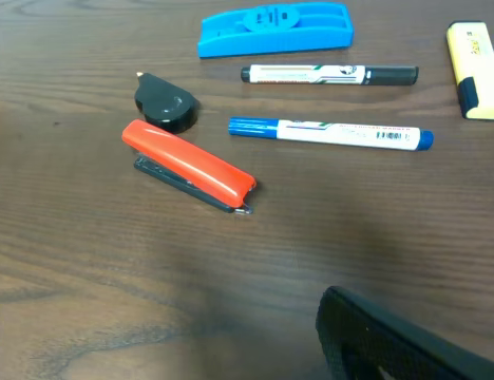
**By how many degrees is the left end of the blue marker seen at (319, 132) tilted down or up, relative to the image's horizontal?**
Up by 5 degrees

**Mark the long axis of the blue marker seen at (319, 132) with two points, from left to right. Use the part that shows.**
(228, 125) and (432, 141)

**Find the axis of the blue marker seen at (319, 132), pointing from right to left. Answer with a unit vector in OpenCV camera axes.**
[-0.98, -0.14, 0.10]

